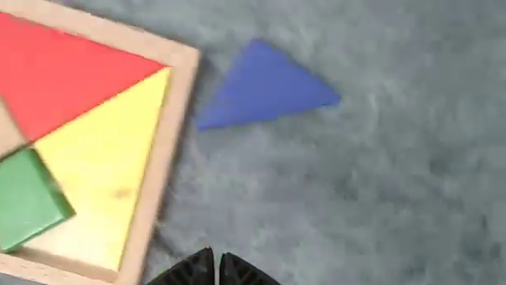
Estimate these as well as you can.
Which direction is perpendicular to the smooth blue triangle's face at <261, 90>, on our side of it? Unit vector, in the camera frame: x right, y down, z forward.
[0.03, -0.01, -1.00]
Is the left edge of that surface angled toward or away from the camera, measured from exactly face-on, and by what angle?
toward by 3°
